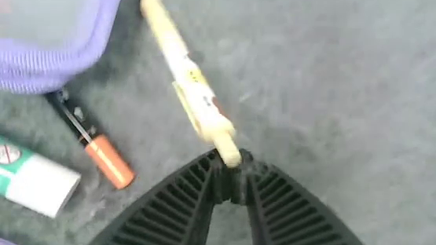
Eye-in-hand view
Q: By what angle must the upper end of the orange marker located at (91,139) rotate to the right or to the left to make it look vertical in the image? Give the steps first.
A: Ends: upper (52,90); lower (128,185)
Result: turn it 39 degrees to the right
